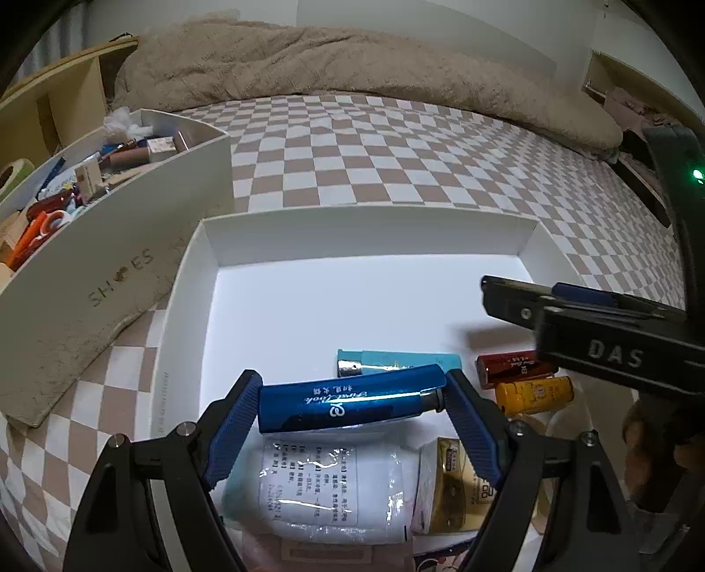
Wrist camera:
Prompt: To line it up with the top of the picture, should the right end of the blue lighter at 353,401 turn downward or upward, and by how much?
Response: Turn it 8° down

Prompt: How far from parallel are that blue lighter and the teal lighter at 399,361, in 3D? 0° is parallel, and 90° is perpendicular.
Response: 8°

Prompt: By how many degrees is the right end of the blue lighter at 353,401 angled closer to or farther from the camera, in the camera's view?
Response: 4° farther

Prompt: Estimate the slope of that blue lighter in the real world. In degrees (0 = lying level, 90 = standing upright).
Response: 4°

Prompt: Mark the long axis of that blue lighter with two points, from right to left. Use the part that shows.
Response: 449,383 and 256,411

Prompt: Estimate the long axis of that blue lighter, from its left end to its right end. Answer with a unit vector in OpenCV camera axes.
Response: [0.99, -0.11, 0.11]

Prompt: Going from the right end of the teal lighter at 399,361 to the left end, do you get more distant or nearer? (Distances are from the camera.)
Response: Nearer

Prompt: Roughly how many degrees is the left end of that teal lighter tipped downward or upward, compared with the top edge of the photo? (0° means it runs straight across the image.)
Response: 2° down

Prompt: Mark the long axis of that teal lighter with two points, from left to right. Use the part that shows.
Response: 336,362 and 462,357

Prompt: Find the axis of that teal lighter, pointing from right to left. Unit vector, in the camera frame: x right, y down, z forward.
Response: [-0.99, -0.02, -0.11]

